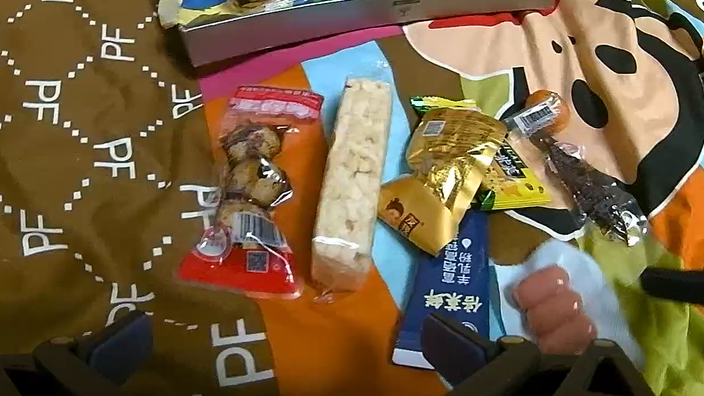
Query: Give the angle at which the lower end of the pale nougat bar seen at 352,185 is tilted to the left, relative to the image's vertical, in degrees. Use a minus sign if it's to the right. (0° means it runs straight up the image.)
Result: 10
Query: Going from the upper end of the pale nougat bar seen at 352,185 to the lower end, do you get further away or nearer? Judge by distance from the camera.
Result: nearer
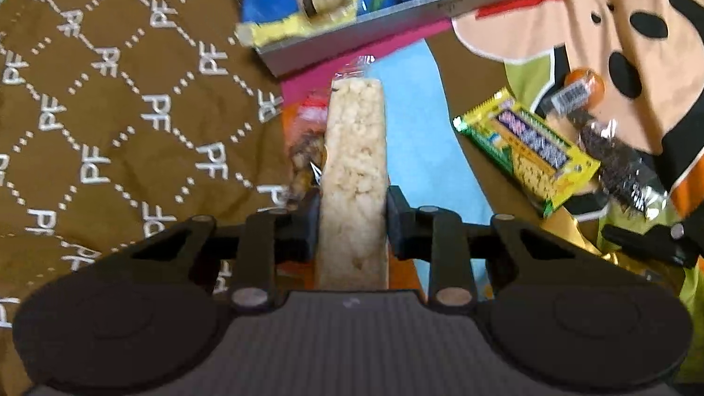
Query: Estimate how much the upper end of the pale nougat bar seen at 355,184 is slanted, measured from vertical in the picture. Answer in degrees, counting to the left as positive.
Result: -2
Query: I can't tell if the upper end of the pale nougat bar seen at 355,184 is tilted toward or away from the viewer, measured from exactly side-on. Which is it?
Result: away from the viewer
